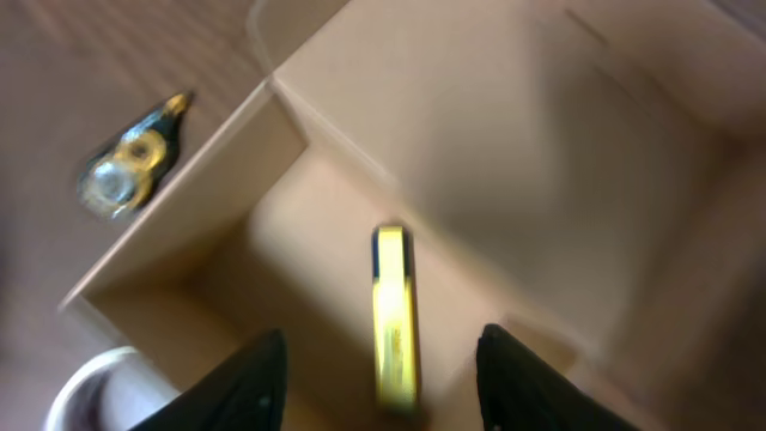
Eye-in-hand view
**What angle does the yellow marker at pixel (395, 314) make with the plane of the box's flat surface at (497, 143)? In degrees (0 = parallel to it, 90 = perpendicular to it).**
5 degrees

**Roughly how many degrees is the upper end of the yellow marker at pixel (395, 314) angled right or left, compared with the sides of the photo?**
Left by 2 degrees

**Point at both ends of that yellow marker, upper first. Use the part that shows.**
(391, 226) and (399, 411)

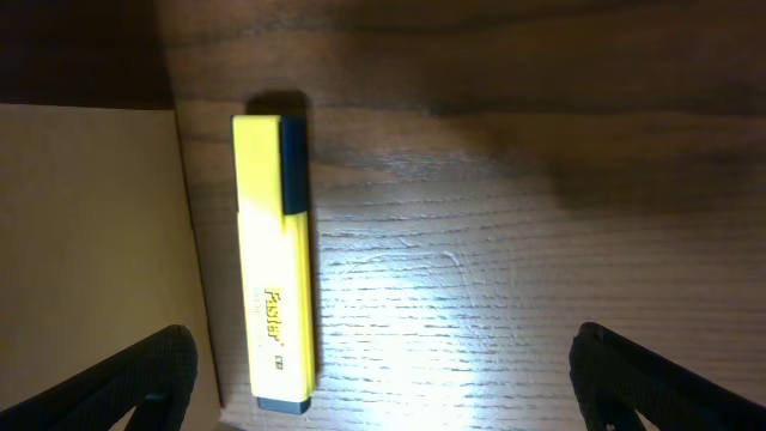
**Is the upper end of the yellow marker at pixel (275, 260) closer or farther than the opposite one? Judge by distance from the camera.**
Closer

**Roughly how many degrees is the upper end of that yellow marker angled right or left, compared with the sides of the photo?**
Left by 2 degrees

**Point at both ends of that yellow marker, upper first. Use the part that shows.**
(270, 115) and (282, 416)

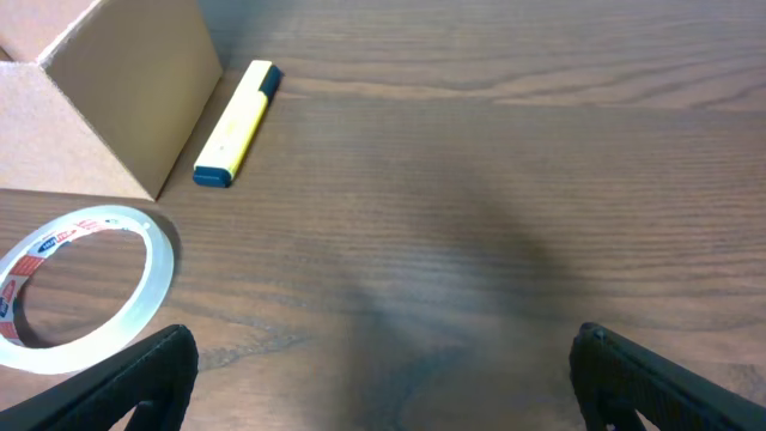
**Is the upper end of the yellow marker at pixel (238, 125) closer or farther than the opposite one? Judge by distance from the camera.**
Farther

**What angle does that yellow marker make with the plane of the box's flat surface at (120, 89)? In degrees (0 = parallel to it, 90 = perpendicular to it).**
0 degrees

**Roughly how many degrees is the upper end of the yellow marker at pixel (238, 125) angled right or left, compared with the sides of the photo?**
Right by 28 degrees

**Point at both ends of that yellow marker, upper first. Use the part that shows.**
(271, 62) and (205, 187)

